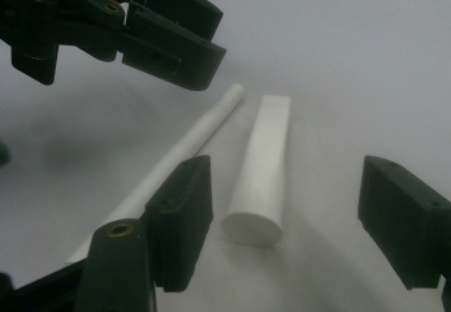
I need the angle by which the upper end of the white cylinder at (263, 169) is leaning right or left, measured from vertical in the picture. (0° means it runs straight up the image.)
10° right.

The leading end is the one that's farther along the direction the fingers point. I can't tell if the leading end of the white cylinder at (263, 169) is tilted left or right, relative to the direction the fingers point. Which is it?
Right.

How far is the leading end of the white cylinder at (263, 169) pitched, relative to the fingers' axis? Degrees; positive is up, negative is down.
29

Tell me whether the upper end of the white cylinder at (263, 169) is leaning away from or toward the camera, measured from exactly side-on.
Away.

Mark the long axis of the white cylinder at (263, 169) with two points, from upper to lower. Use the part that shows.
(276, 95) and (250, 245)

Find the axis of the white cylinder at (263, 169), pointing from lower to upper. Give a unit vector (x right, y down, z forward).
(0.22, -0.72, 0.66)

